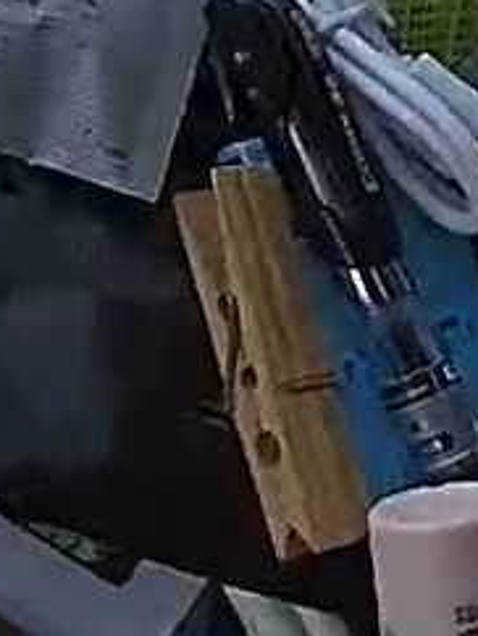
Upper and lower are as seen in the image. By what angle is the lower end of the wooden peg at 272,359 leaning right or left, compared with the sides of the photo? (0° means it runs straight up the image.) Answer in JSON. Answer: {"direction": "right", "degrees": 15}
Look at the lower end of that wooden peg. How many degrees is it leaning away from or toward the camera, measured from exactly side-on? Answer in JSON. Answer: {"direction": "toward", "degrees": 6}
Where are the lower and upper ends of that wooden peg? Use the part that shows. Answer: 326,553 and 220,163
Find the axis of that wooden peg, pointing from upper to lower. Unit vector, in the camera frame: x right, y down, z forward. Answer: x=0.24, y=0.96, z=-0.14
